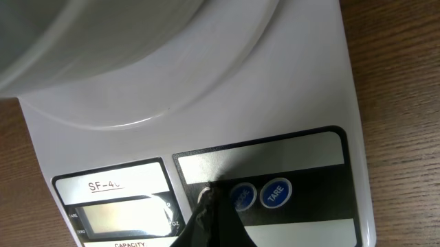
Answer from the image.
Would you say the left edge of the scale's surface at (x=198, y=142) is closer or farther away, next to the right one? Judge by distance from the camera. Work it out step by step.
Normal (right, down, forward): (-0.22, 0.26, -0.94)
Result: Farther away
